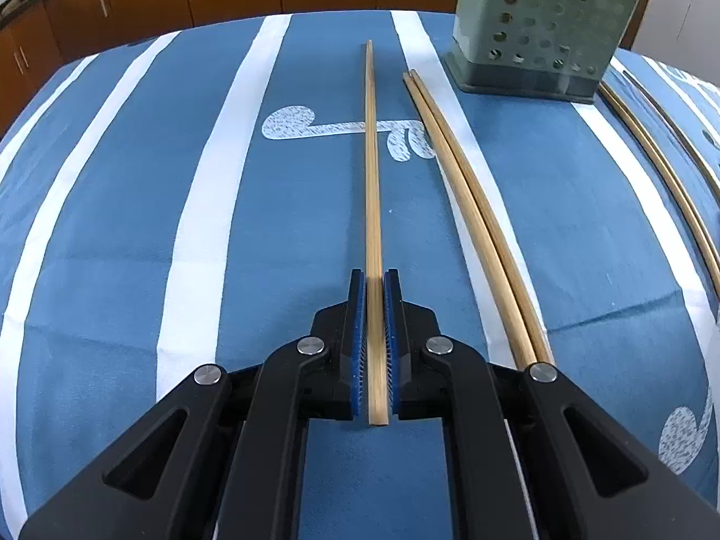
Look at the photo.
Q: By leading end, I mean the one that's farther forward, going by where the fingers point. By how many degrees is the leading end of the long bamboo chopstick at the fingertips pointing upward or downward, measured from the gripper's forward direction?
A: up by 34°
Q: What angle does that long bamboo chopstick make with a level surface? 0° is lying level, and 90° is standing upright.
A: 2°
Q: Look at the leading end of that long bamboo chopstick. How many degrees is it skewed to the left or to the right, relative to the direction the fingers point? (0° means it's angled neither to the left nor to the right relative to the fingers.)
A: left by 1°
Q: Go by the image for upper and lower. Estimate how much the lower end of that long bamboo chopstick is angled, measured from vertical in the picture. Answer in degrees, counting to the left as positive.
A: -1
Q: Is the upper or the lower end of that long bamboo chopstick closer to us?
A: lower
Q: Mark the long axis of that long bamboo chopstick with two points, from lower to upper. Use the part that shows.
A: (378, 425) and (369, 40)
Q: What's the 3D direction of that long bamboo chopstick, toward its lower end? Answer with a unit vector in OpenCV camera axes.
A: (0.00, 0.88, -0.47)
